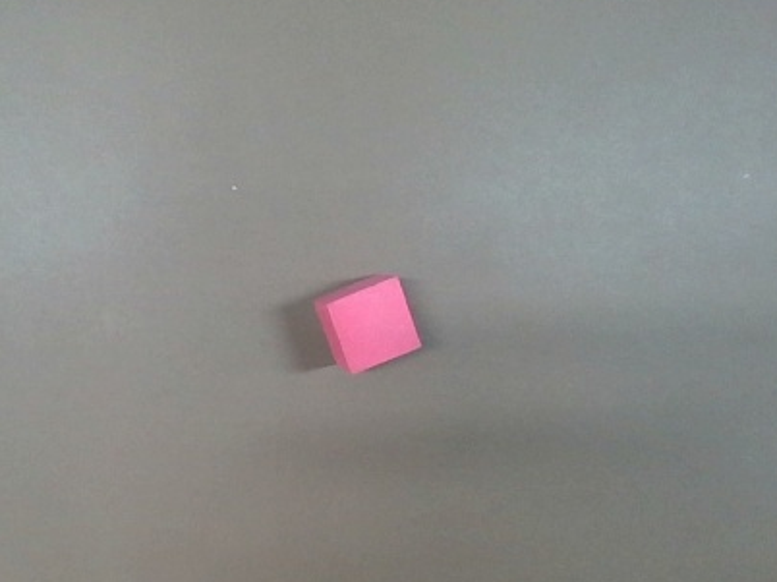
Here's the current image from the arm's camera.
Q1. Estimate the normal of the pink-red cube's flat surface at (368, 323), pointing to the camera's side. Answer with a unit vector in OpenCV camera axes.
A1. (0.25, 0.04, -0.97)

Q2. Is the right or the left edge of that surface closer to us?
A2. left

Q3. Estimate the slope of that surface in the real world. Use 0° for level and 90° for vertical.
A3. 0 degrees

